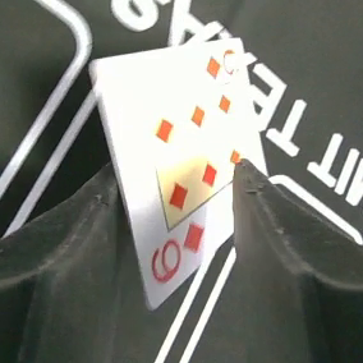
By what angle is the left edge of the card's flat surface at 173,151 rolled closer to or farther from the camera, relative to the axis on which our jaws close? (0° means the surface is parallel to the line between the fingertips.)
54° closer to the camera
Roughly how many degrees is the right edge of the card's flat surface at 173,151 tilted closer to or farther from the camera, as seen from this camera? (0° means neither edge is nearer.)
53° farther from the camera
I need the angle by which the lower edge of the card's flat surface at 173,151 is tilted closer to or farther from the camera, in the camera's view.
3° closer to the camera
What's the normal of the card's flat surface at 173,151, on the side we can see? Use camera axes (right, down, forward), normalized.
x=0.81, y=0.00, z=-0.59
